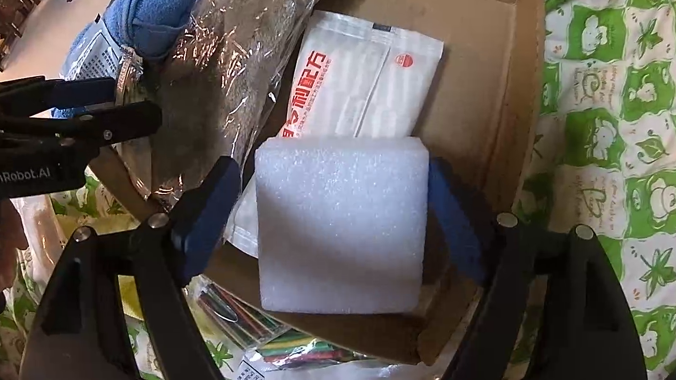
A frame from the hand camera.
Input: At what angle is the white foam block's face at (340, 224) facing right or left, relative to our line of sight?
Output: Left by 2 deg
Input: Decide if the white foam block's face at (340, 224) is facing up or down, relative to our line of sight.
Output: Down
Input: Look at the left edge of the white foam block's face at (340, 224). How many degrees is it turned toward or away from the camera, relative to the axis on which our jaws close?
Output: Away from the camera by 4 deg
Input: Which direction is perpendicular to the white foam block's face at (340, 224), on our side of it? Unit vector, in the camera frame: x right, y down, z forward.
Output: x=-0.05, y=0.19, z=-0.98
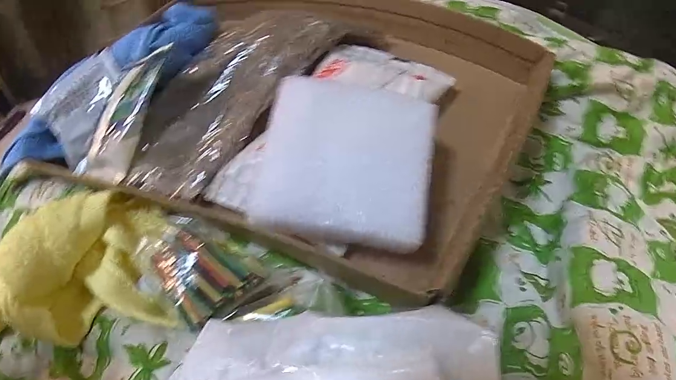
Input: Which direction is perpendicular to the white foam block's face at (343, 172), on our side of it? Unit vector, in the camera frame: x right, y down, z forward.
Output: x=0.09, y=-0.49, z=-0.87
